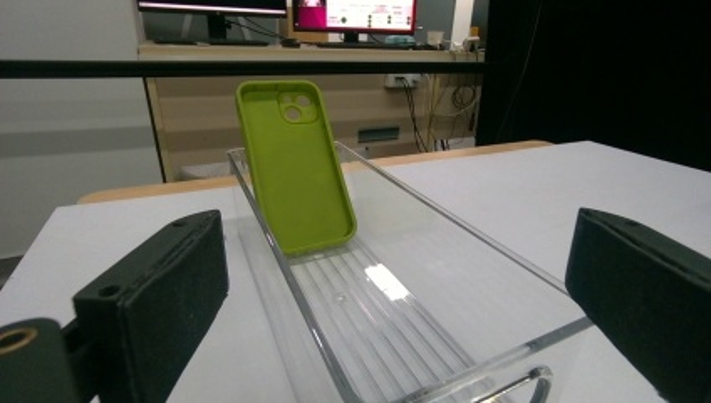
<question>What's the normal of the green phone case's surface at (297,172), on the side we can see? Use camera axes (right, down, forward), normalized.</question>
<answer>x=0.34, y=-0.34, z=-0.87</answer>
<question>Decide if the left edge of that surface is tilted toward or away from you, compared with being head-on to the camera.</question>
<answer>Toward</answer>
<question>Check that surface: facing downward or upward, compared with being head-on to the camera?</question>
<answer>Up</answer>
